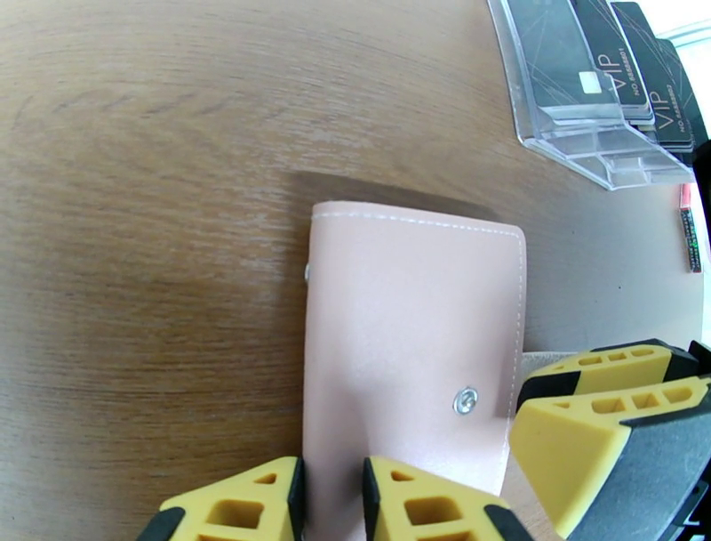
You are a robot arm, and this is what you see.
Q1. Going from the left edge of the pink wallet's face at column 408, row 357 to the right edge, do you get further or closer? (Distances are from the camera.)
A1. Further

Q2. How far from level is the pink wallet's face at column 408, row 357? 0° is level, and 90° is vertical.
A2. 1 degree

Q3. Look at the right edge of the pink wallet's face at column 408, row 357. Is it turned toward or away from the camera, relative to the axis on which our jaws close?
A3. Away from the camera

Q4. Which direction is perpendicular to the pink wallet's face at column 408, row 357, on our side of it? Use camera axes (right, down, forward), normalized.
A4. [0.40, -0.03, -0.91]

